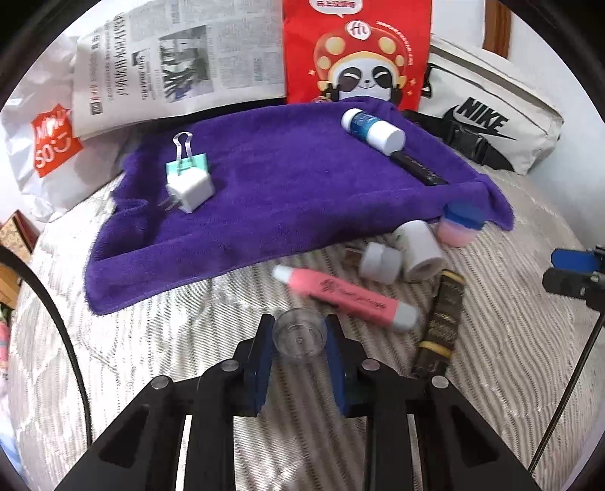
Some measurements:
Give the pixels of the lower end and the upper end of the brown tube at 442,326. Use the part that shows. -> 424,379 and 453,270
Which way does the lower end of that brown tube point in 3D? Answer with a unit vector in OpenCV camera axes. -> [-0.52, 0.66, -0.54]
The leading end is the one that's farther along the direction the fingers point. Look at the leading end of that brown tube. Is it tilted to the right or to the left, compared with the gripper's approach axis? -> To the right.
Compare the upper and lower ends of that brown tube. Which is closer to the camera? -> The lower end.
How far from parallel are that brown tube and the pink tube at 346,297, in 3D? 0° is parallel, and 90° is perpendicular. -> 82°.
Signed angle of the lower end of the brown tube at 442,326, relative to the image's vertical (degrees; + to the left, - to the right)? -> 15
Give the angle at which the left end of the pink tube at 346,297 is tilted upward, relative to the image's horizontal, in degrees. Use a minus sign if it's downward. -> 20
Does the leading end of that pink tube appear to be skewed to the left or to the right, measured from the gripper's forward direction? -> To the left.
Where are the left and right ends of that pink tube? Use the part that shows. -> 273,269 and 419,323
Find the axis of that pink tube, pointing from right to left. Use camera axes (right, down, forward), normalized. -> [-0.92, -0.32, 0.25]
